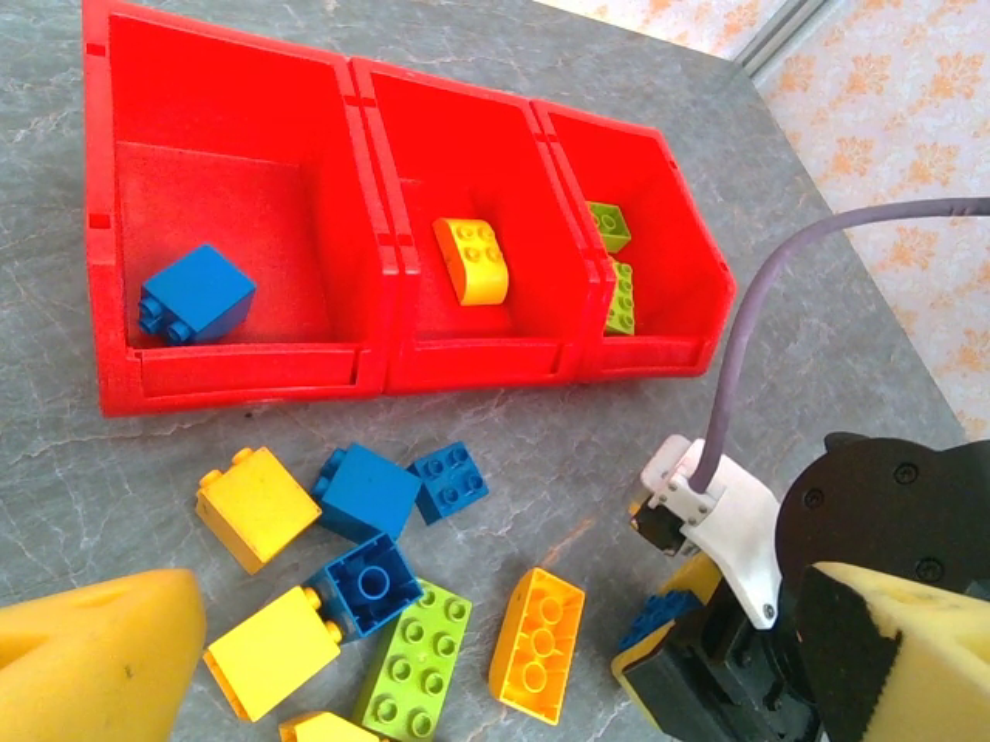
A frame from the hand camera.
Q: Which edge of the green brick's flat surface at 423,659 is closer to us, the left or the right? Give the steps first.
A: Normal (right, down, forward): [0.47, -0.44, -0.76]
Result: Left.
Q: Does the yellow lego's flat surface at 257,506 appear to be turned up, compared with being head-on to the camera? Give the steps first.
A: Normal (right, down, forward): [0.46, -0.44, -0.77]
Result: Yep.
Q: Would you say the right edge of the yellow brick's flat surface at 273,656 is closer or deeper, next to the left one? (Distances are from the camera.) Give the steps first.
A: Normal (right, down, forward): [0.47, -0.44, -0.77]
Result: Deeper.
